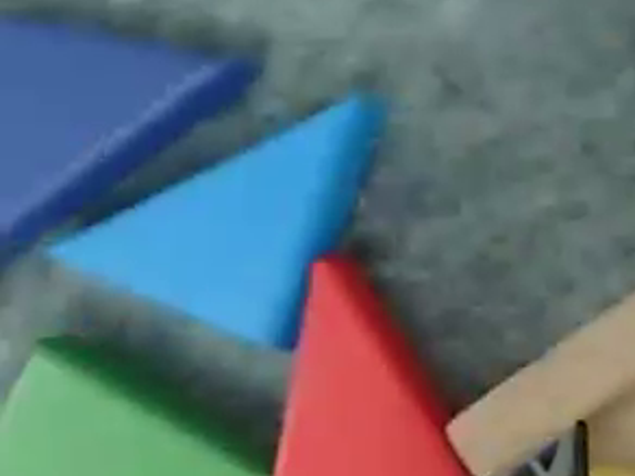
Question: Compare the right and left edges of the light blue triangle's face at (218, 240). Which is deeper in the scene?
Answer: Left.

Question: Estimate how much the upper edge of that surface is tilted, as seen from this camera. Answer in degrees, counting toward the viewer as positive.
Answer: -1

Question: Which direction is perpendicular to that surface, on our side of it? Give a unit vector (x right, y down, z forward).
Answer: [-0.44, -0.02, -0.90]

